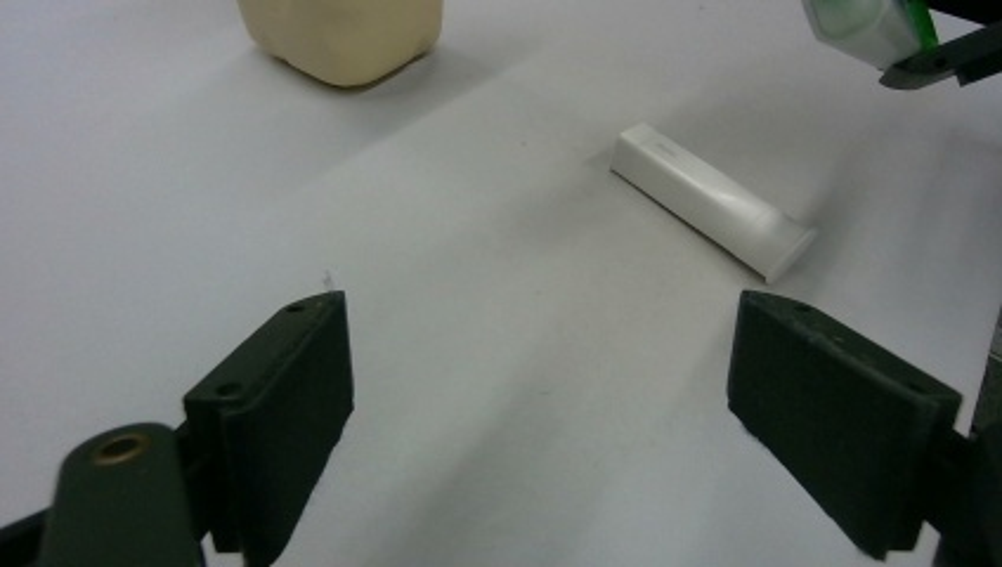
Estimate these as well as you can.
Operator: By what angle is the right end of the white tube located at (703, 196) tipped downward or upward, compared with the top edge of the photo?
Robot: 34° downward
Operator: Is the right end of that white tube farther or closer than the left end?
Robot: closer
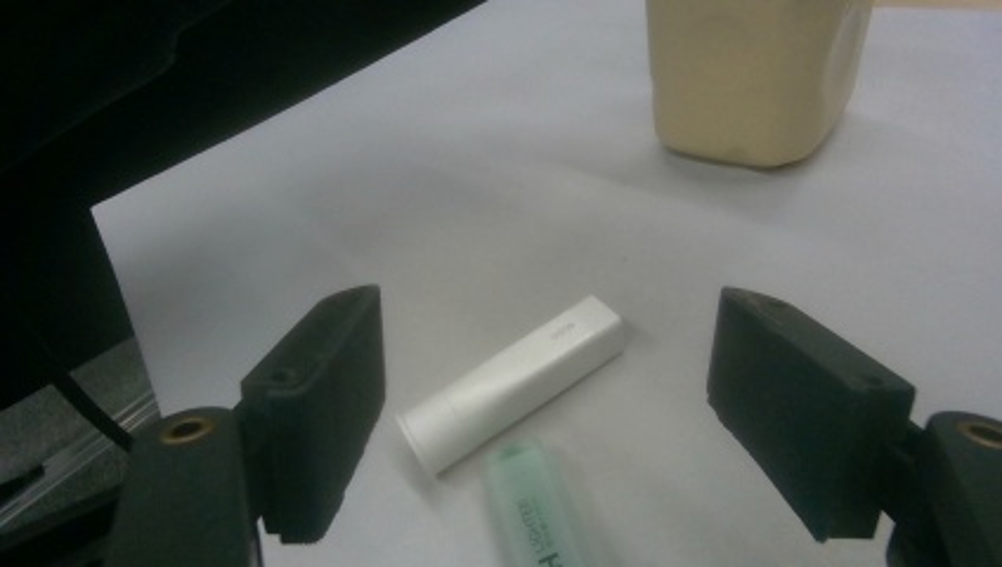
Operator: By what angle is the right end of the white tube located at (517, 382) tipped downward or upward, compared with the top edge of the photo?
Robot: 34° upward
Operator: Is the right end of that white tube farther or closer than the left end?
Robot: farther
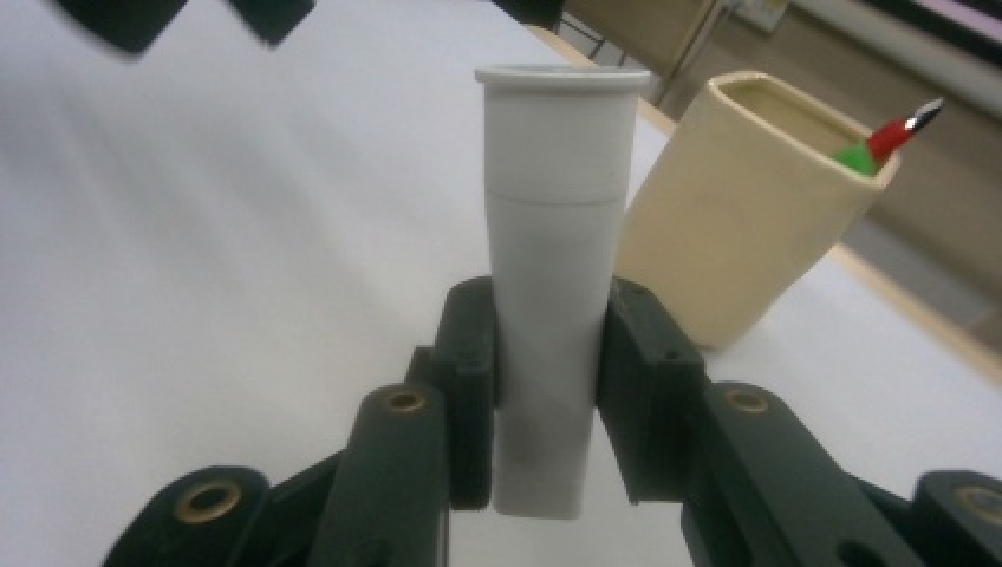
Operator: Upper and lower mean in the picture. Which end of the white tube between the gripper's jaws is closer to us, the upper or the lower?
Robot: the upper end
